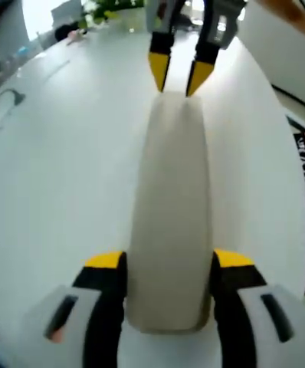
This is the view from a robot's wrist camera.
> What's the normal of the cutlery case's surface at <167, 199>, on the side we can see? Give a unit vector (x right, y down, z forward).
x=0.00, y=-0.45, z=-0.89
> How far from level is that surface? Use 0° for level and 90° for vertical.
3 degrees
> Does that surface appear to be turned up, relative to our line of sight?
yes
